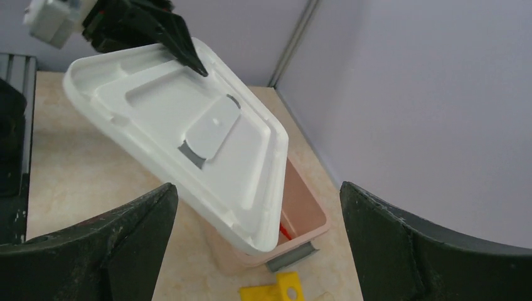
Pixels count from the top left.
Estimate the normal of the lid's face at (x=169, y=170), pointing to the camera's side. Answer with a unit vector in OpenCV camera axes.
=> x=0.72, y=-0.59, z=-0.37
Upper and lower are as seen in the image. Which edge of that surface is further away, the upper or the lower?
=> upper
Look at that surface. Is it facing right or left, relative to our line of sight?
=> right
